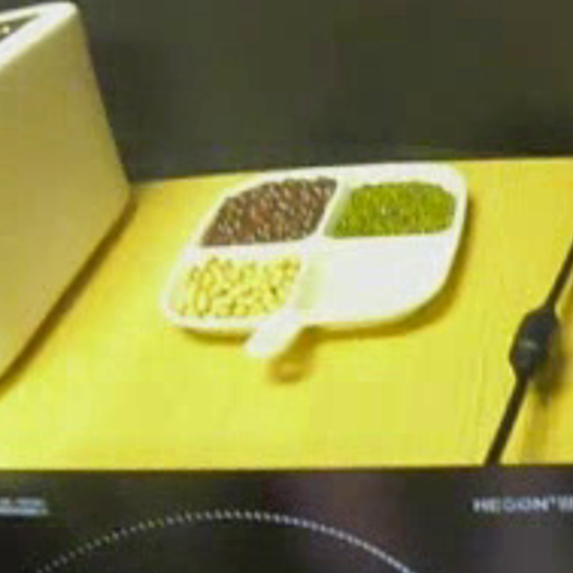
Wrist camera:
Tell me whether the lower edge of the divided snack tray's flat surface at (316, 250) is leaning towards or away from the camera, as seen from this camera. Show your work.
Normal (right, down, forward): (-0.24, -0.78, -0.58)
Result: towards the camera
